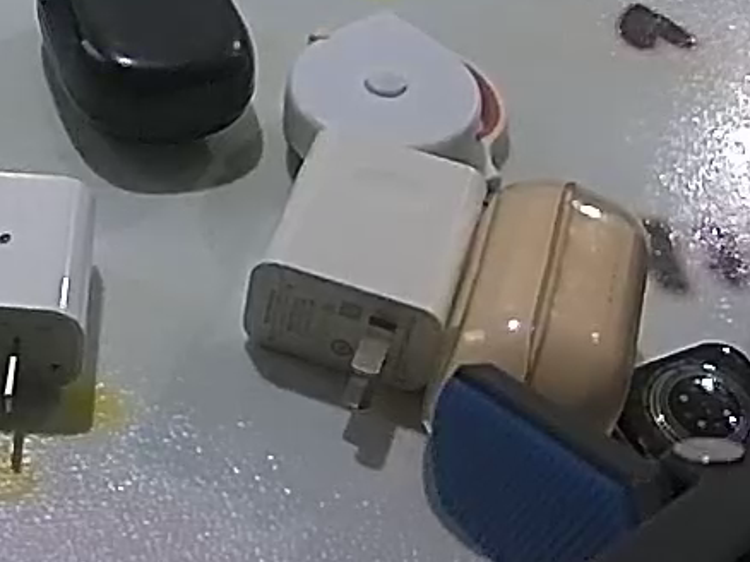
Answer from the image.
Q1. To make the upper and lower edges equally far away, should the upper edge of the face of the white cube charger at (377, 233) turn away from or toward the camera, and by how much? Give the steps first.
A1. Normal (right, down, forward): x=0.10, y=-0.71, z=-0.70
Result: Turn it toward the camera by 48°

